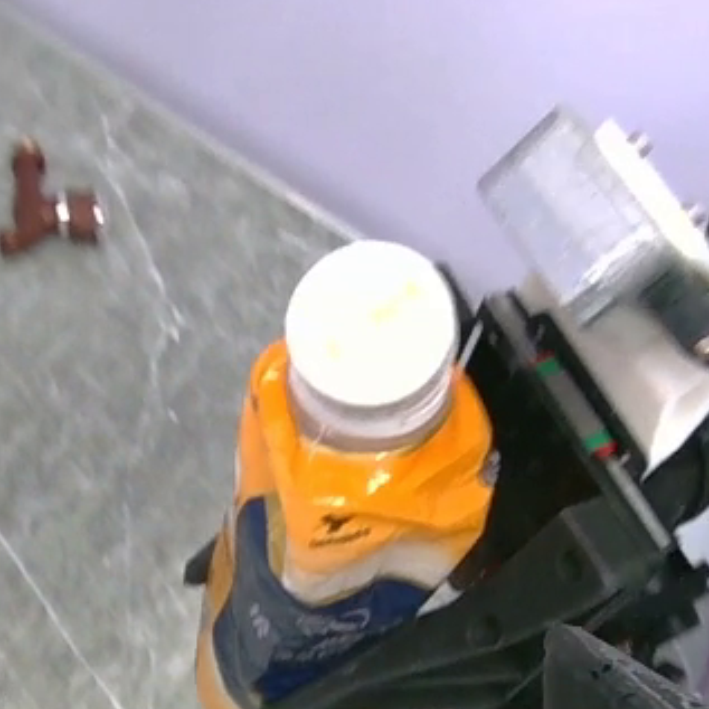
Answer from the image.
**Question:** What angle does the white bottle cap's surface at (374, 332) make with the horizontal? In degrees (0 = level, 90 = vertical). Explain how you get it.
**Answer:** Normal (right, down, forward): x=-0.03, y=-0.24, z=-0.97
Up: x=0.34, y=-0.60, z=-0.72
Result: 33°

